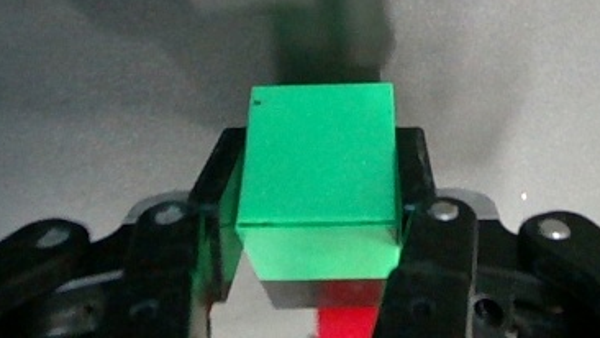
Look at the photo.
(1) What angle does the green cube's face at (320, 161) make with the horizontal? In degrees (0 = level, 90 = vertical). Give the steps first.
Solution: Normal (right, down, forward): [-0.07, -0.45, -0.89]
Up: [0.03, 0.87, -0.49]
Result: 87 degrees
